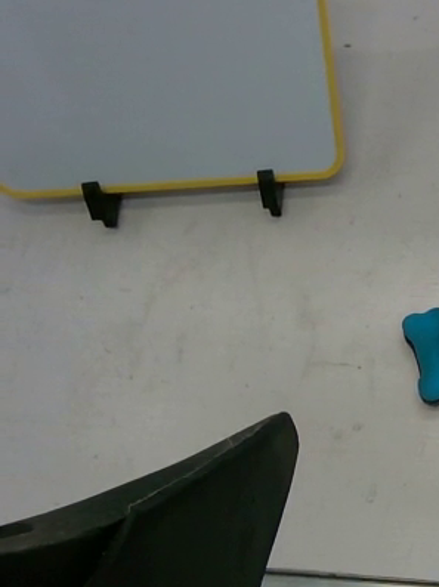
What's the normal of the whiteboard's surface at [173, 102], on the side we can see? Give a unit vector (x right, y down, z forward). (-0.38, 0.25, -0.89)
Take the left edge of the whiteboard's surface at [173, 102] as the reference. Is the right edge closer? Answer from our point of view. Yes
